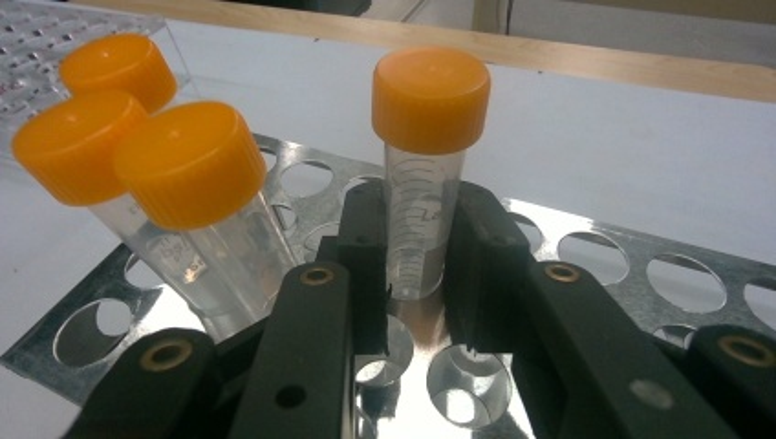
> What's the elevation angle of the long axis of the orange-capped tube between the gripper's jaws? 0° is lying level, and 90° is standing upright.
86 deg.
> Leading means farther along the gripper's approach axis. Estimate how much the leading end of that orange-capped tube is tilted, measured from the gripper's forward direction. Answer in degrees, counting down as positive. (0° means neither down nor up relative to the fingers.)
55
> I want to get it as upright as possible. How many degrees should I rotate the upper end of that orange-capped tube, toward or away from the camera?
Turn it away from the camera by 4 deg.
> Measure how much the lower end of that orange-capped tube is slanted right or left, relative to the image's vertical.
Left by 4 deg.
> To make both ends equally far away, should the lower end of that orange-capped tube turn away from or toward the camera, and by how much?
Turn it toward the camera by 53 deg.
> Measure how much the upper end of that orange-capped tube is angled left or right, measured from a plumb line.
Right by 1 deg.
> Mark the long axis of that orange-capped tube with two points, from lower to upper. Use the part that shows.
414,300 and 433,47
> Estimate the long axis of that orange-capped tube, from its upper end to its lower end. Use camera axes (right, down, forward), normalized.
x=0.02, y=0.60, z=0.80
